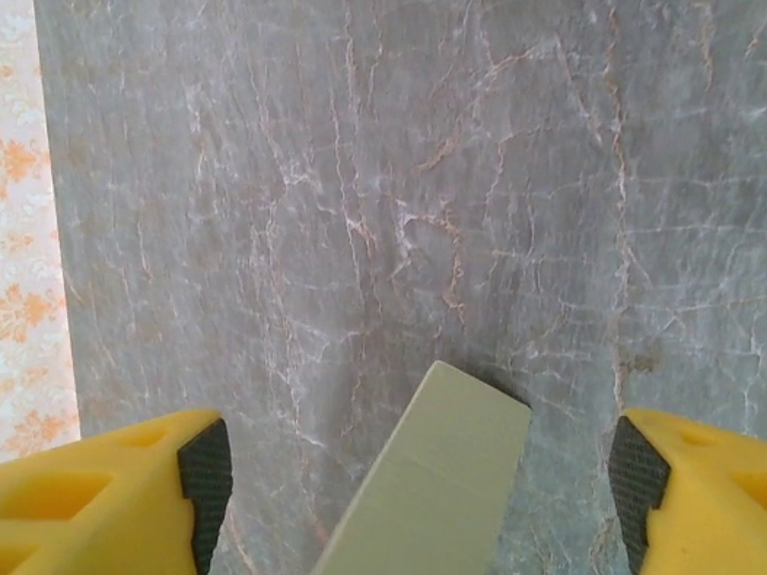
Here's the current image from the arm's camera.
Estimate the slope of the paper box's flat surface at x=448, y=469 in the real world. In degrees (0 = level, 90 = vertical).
88°

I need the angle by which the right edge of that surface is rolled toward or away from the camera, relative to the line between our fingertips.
Away by 17°

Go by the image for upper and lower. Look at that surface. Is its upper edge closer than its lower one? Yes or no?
No

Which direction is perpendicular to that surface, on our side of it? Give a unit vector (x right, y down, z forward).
[0.27, -0.79, -0.55]

